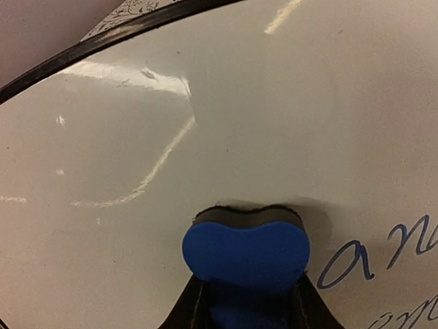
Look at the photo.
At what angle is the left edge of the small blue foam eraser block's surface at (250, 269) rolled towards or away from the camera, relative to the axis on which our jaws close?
away by 4°

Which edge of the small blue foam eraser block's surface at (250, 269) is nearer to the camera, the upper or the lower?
upper

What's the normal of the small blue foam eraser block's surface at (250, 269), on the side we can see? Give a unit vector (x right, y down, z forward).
(-0.17, 0.18, -0.97)

